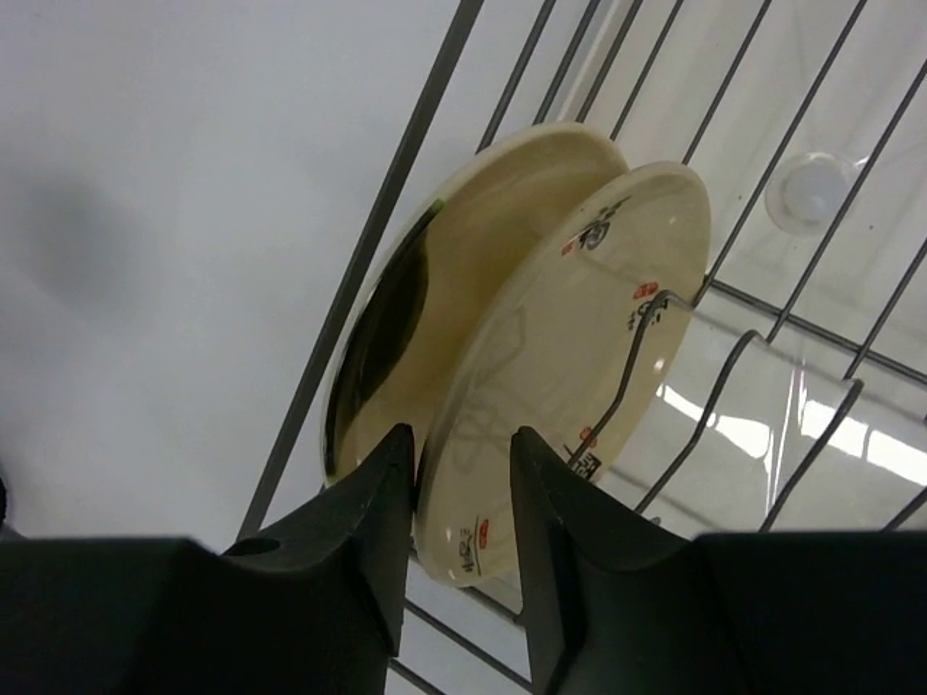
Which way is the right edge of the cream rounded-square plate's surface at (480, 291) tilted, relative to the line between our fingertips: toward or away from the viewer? away from the viewer
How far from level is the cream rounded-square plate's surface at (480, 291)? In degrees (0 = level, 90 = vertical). 62 deg
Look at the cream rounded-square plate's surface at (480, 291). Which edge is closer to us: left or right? the left edge
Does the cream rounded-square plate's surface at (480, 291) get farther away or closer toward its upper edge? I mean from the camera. closer
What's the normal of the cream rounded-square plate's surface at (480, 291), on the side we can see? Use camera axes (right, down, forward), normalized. (0.60, 0.40, -0.69)
